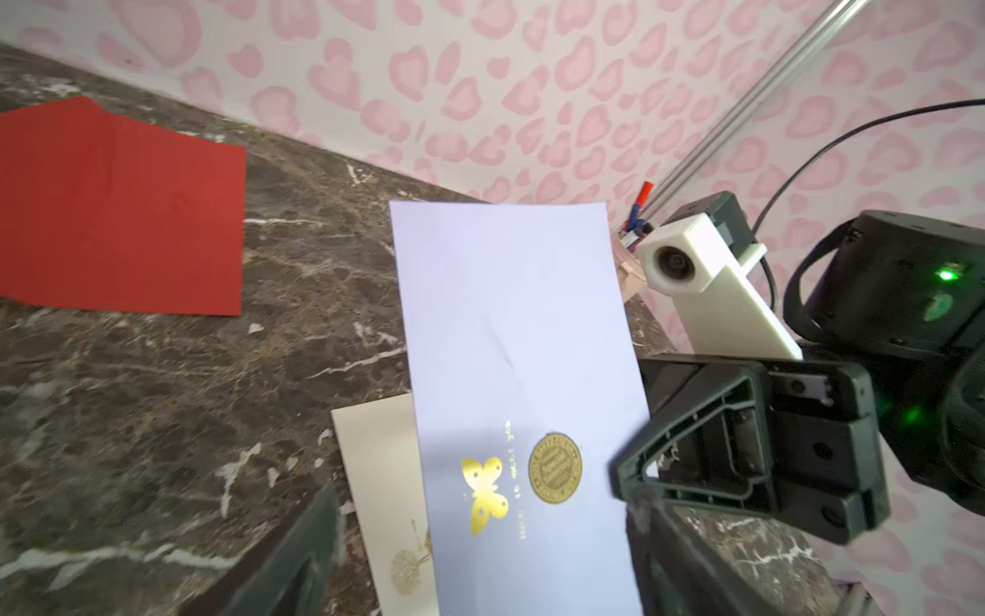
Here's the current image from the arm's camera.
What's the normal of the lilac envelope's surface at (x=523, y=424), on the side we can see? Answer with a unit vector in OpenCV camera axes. [0.37, -0.20, -0.91]
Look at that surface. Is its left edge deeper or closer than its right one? closer
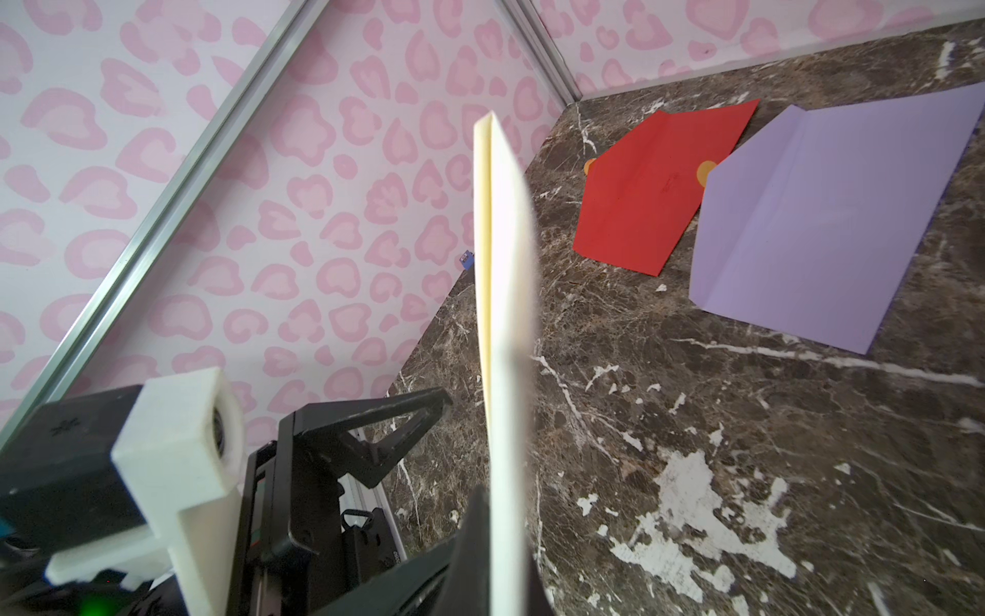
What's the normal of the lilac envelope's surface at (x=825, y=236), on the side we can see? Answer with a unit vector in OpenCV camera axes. [-0.65, -0.46, -0.61]
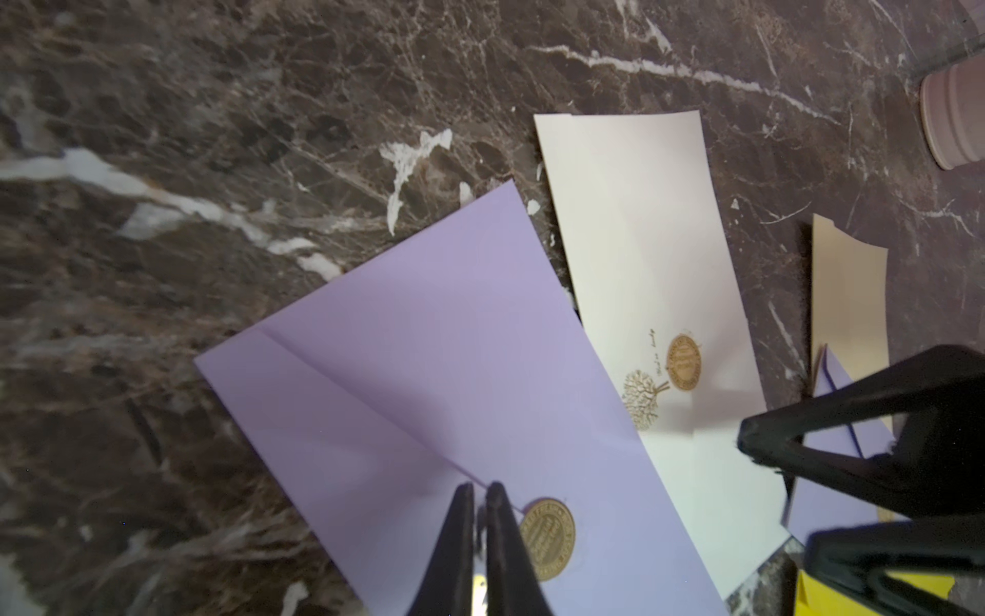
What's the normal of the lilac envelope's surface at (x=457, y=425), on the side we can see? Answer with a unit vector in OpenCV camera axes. [0.43, -0.08, -0.90]
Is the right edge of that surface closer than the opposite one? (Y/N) N
